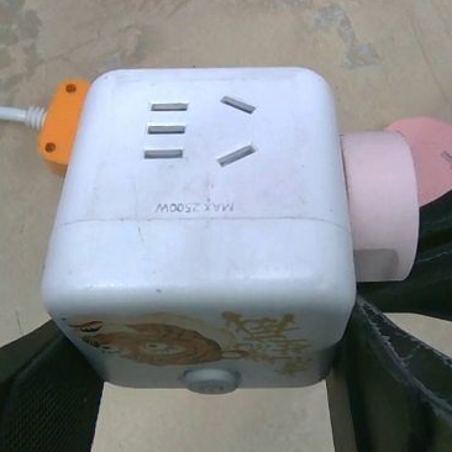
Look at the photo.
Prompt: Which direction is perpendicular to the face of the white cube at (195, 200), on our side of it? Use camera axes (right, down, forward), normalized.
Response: x=-0.04, y=-0.51, z=-0.86

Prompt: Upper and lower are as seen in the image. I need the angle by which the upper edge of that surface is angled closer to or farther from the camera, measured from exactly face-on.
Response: Farther by 33°.

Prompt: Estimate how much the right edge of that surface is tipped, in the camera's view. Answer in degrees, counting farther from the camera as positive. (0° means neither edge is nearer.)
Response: -6

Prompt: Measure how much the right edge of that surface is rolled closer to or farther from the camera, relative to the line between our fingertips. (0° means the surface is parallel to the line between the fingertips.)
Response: Closer by 1°.

